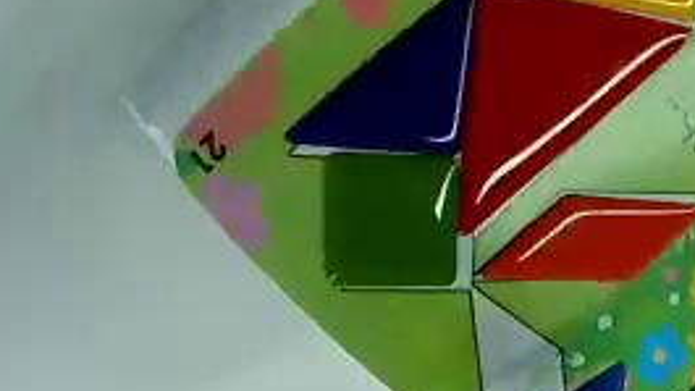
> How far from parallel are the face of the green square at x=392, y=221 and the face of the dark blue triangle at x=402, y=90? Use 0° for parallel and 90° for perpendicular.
1 deg
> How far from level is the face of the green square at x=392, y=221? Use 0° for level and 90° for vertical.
1 deg
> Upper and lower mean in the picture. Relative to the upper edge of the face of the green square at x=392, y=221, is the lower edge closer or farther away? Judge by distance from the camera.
farther away
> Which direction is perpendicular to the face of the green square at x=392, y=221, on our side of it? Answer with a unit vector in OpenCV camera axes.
x=-0.02, y=0.17, z=-0.99
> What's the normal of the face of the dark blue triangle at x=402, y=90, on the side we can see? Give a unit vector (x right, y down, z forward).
x=-0.01, y=0.16, z=-0.99
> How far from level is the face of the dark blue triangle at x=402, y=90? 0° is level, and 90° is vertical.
1 deg
